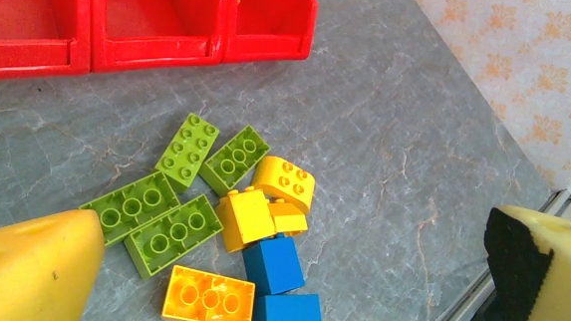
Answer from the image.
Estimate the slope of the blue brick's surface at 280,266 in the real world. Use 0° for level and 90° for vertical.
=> 2 degrees
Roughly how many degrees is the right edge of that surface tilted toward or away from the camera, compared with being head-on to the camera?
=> 29 degrees away
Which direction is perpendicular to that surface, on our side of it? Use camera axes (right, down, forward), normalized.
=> x=0.49, y=-0.41, z=-0.77
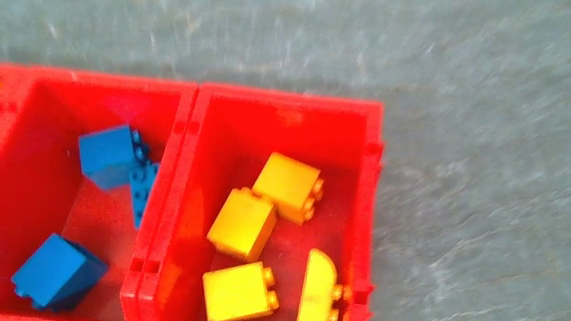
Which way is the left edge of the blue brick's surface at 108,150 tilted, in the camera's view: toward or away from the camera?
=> away
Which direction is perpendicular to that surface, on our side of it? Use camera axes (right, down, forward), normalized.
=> x=-0.07, y=-0.44, z=-0.90
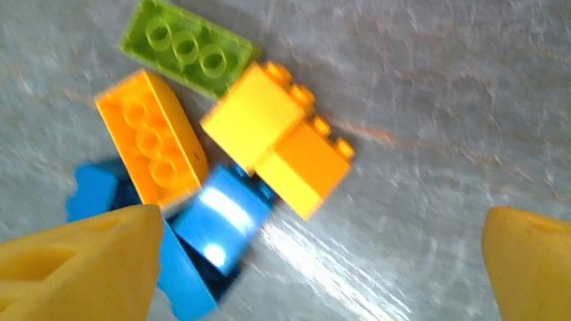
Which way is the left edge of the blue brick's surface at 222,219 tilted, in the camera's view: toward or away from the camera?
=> away
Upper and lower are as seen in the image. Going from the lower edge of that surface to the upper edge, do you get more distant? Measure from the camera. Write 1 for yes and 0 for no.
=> 0
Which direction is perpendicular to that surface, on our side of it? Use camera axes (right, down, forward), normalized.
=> x=-0.23, y=0.16, z=-0.96
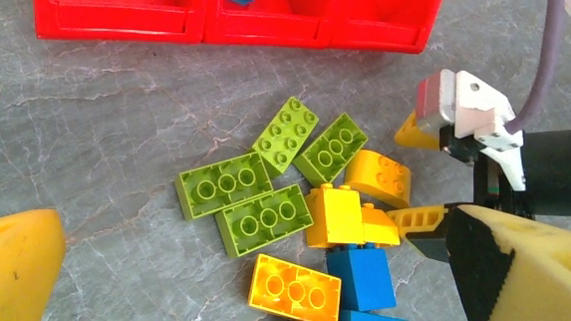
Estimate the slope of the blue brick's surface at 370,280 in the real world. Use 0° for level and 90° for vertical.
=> 3 degrees
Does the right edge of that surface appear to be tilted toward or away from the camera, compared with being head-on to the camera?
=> away
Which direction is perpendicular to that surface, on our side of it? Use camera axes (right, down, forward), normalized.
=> x=0.40, y=-0.31, z=-0.86
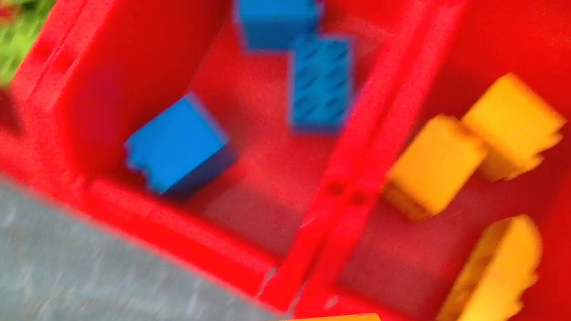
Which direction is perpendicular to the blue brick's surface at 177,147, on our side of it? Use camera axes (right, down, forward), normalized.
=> x=-0.04, y=-0.26, z=-0.97
